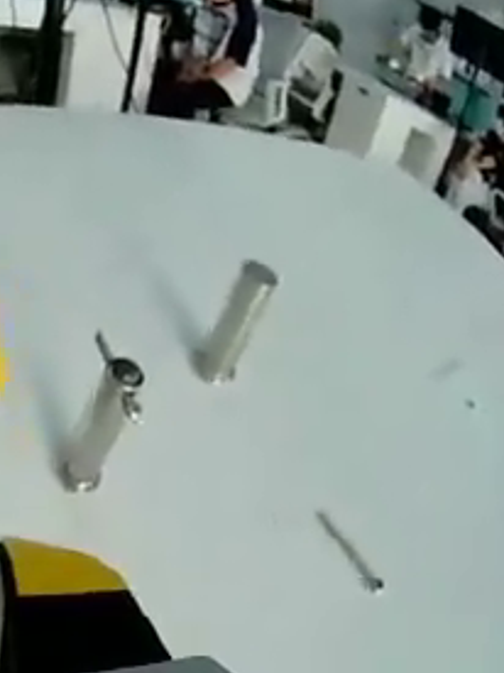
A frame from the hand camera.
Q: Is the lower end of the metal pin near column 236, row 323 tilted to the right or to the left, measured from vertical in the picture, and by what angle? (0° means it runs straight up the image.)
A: Left by 27 degrees
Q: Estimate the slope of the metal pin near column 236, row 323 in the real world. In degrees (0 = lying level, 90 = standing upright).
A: 89 degrees
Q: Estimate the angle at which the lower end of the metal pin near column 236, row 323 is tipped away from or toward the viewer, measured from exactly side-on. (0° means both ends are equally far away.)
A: Away by 31 degrees
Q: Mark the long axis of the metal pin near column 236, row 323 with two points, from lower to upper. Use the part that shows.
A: column 206, row 381 and column 264, row 265
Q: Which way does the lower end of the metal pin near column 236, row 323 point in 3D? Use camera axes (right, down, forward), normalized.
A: [-0.43, 0.74, 0.51]
